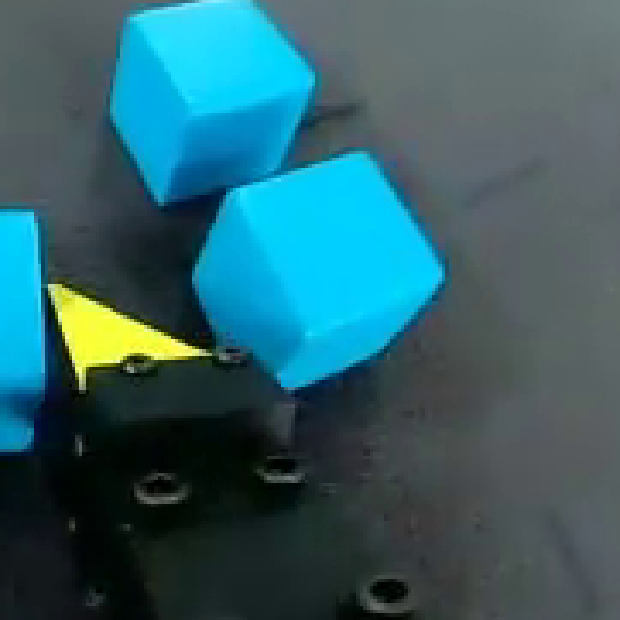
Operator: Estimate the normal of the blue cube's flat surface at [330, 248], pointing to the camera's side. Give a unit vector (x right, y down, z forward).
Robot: (0.34, -0.43, -0.83)
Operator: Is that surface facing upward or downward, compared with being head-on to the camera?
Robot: upward
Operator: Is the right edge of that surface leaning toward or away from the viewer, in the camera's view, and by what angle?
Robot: 24 deg away from the viewer
